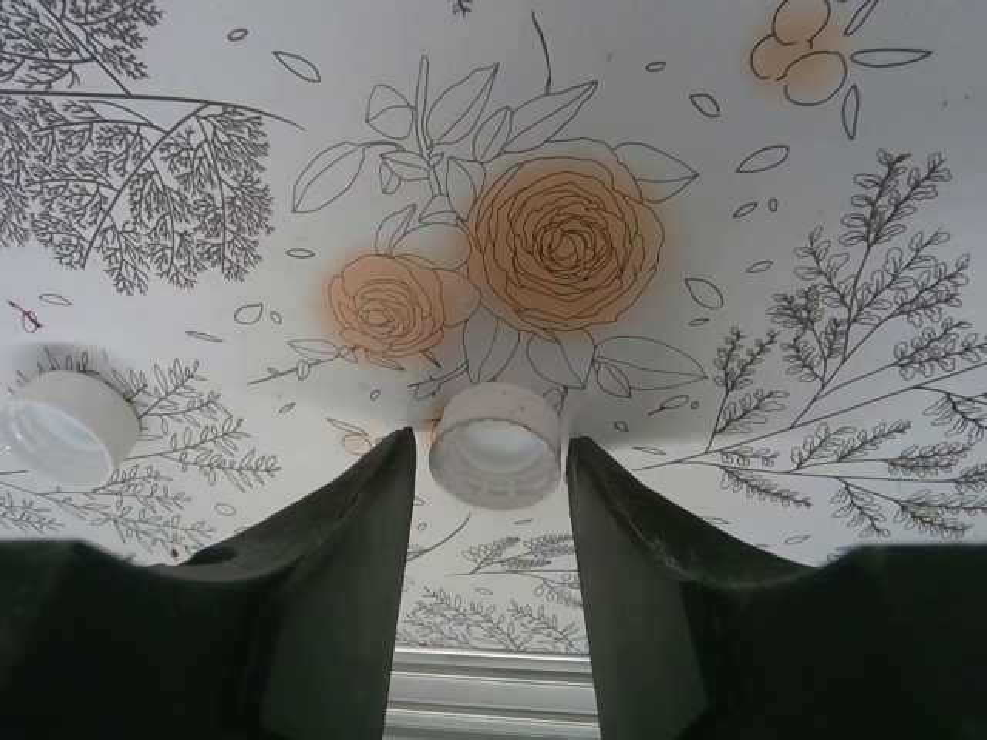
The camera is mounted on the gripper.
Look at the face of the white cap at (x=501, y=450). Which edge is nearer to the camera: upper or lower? Upper.
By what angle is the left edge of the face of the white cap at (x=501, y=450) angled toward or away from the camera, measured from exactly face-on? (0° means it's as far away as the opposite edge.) Away by 3 deg.
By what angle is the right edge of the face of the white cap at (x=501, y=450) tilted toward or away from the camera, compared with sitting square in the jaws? Toward by 2 deg.
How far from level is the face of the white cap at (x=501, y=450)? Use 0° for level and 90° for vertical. 10 deg.
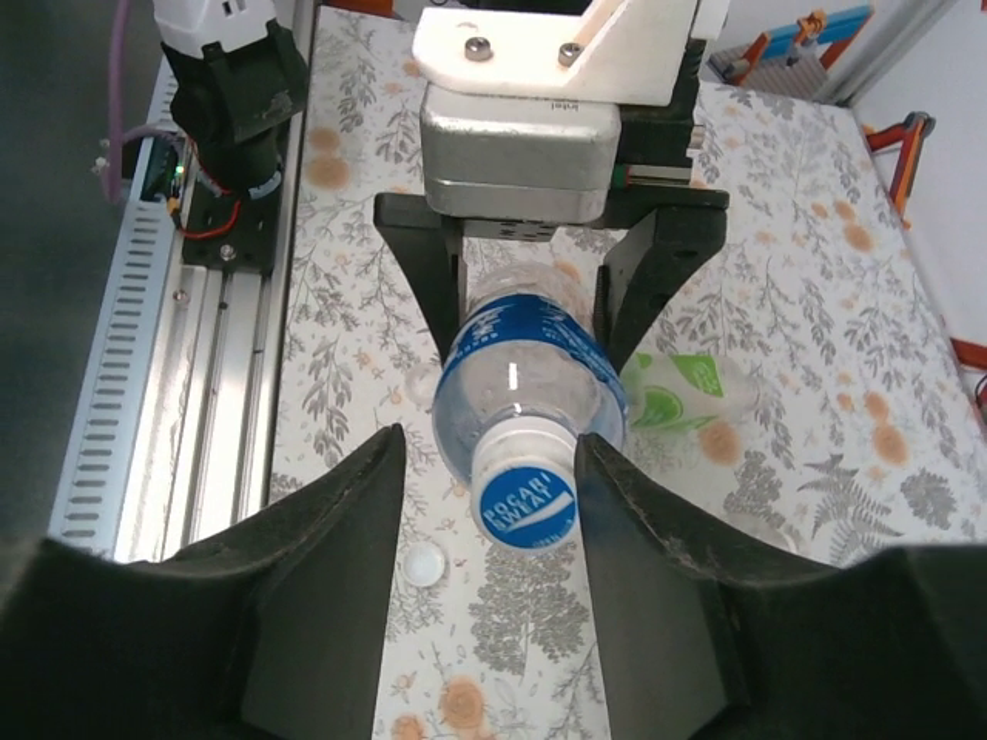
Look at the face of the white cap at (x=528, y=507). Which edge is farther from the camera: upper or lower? Lower.
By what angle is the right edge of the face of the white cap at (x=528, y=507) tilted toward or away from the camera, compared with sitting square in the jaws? Toward by 2 deg.
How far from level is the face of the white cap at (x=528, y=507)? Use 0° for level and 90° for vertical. 46 deg.
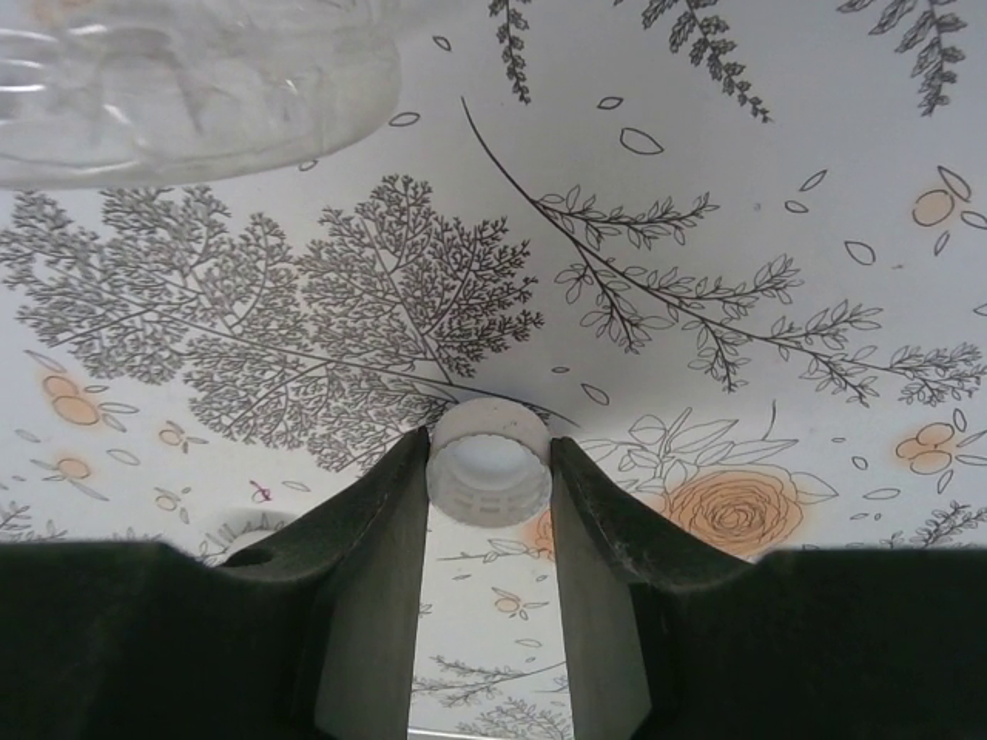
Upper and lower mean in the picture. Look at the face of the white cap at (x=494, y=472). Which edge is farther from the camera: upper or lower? Lower.
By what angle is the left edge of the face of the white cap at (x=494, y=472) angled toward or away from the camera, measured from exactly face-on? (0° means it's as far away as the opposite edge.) 0 deg.
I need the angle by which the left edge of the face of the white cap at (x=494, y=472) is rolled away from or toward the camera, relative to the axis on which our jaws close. Toward by 1 deg.
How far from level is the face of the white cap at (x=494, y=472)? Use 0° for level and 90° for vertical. 26 deg.
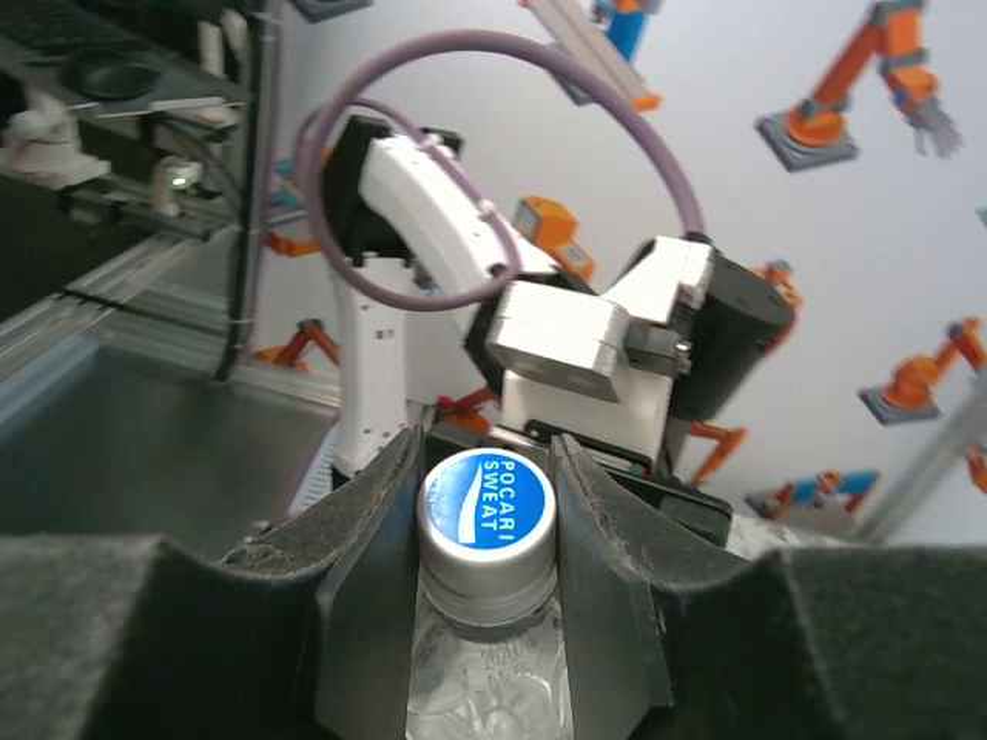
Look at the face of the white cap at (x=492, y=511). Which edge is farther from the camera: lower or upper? Upper.
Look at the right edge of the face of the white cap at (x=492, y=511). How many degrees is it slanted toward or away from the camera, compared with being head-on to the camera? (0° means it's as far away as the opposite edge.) Away by 2 deg.
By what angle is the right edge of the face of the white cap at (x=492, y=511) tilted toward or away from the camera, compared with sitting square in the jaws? Away by 2 deg.
